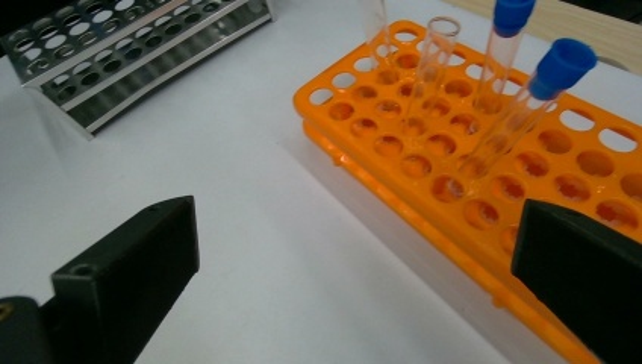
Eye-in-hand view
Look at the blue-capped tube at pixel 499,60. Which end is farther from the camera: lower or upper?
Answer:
Lower
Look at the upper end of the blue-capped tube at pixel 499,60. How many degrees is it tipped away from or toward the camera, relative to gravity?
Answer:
Toward by 15 deg
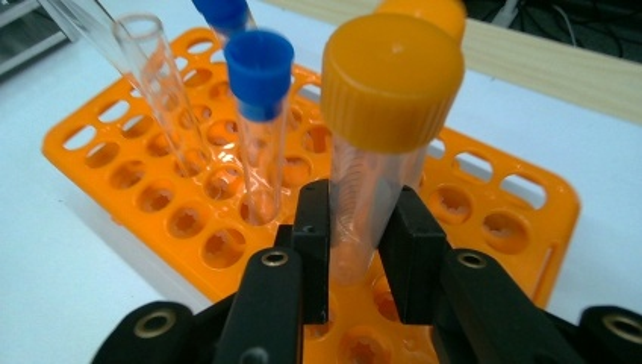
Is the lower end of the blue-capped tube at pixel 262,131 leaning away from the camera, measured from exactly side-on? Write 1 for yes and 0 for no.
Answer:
1
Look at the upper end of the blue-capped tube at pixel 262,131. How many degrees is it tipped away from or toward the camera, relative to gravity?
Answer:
Toward by 6 deg
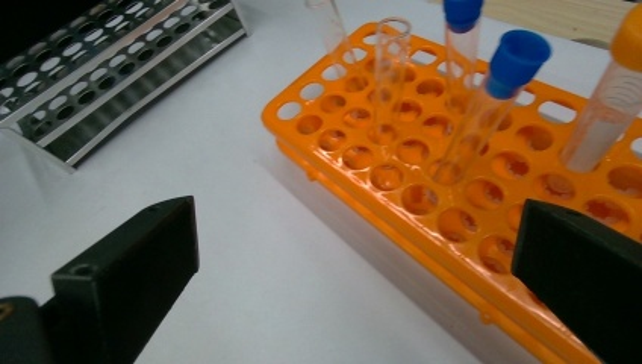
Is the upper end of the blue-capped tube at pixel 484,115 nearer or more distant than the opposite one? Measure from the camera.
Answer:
Nearer
